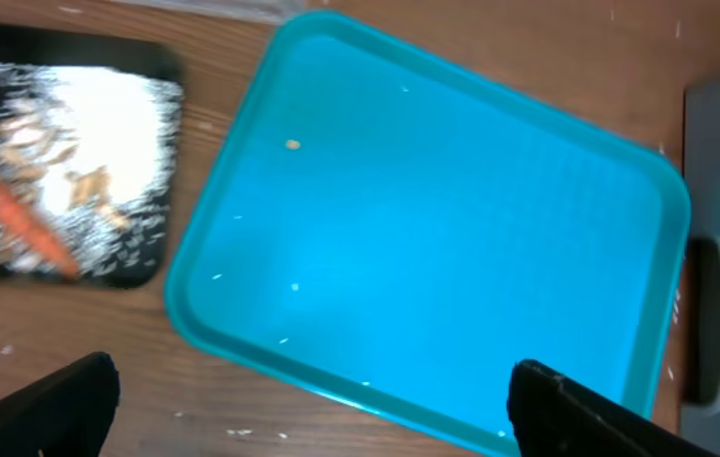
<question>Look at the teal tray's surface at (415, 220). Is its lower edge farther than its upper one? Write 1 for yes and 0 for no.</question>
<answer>0</answer>
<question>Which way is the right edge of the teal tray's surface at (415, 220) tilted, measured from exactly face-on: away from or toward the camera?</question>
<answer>Away from the camera.</answer>
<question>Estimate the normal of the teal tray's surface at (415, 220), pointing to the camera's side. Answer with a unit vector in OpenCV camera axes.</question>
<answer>x=0.23, y=-0.14, z=-0.96</answer>
